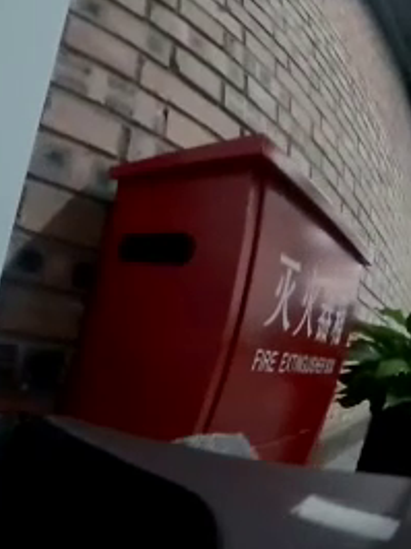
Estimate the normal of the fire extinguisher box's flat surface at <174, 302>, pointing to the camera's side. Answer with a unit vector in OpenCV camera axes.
(-0.60, -0.19, -0.78)
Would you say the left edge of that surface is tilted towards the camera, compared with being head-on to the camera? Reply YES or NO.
NO
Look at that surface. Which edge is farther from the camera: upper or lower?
upper
